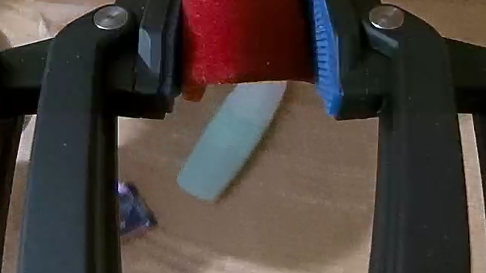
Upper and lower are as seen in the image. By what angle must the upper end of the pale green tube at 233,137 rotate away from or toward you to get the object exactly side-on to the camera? turn it 2 degrees away from me
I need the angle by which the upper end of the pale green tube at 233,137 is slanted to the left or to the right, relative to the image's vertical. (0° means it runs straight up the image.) 34 degrees right
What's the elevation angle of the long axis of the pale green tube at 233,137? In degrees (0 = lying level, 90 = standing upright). 7 degrees
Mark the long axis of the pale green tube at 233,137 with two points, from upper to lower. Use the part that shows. 271,76 and 192,195
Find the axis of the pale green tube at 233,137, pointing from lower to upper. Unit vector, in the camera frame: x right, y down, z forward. [0.51, -0.86, -0.02]
